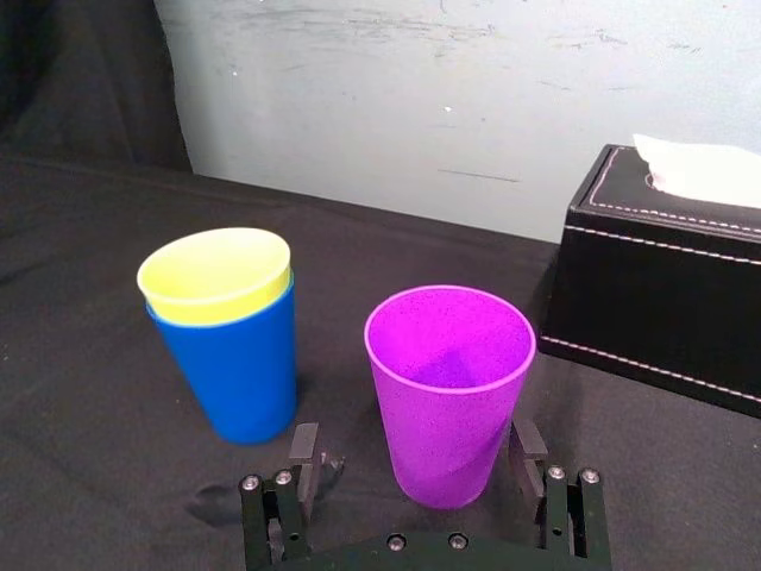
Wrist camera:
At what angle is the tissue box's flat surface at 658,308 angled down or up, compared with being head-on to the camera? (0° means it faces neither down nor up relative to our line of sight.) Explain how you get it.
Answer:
Normal (right, down, forward): x=-0.50, y=0.49, z=-0.71
Result: 32° down
